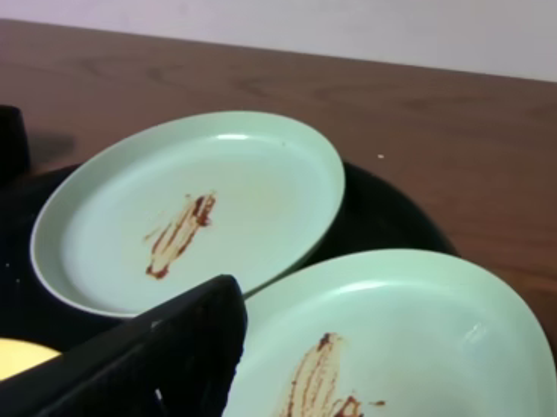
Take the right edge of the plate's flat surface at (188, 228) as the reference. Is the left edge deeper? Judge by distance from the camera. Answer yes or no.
Yes.

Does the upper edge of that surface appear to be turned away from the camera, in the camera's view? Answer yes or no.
Yes.

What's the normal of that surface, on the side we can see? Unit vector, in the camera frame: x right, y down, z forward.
(-0.17, -0.70, -0.70)

